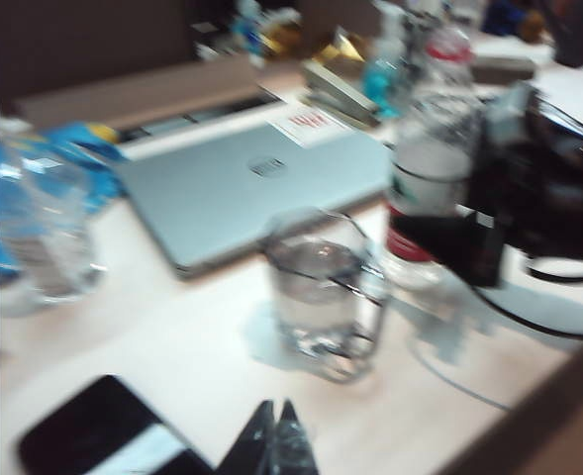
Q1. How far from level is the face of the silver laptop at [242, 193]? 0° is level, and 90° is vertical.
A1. 0 deg

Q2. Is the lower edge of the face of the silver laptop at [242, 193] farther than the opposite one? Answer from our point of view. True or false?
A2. false

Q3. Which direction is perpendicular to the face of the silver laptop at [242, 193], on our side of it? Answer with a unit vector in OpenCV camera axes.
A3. x=-0.03, y=-0.76, z=-0.65

